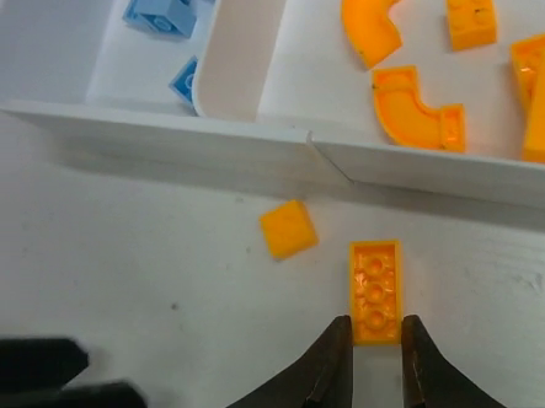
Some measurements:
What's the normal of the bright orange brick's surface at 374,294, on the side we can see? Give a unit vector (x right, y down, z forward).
(-0.19, -0.39, -0.90)

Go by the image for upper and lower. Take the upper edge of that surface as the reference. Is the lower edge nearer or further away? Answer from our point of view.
Nearer

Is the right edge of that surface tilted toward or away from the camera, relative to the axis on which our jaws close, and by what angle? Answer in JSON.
{"direction": "away", "degrees": 3}

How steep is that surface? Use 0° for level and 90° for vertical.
18 degrees

